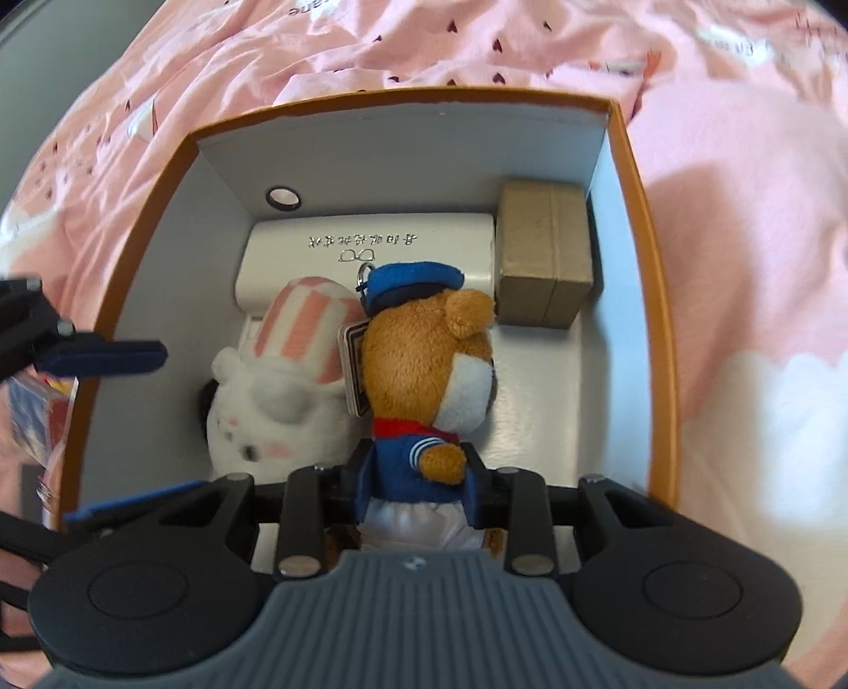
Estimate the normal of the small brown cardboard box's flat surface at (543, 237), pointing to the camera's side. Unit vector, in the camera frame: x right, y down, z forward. [-0.20, -0.30, -0.93]
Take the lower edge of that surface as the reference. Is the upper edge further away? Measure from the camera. Yes.
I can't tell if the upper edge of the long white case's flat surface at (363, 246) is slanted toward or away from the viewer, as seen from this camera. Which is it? Away.
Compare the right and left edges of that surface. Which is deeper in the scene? Left.
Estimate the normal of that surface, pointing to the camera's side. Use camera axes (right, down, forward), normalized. [-0.15, -0.27, -0.95]
